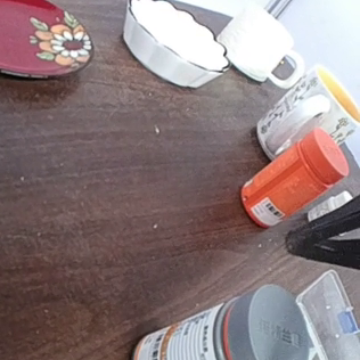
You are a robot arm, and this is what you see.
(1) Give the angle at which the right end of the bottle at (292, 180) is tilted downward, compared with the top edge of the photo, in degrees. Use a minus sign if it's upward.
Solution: -36
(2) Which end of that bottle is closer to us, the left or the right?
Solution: the right end
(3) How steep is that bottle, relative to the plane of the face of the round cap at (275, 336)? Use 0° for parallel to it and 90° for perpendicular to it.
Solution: 88°
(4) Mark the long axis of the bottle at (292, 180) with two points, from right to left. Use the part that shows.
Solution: (338, 146) and (247, 212)
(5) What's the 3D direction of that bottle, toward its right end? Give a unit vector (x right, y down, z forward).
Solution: [0.59, -0.53, -0.61]
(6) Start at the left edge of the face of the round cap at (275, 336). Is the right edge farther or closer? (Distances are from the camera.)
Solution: farther
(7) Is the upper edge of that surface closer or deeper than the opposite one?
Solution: deeper
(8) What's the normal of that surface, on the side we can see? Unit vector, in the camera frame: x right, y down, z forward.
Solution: [0.56, -0.55, -0.62]
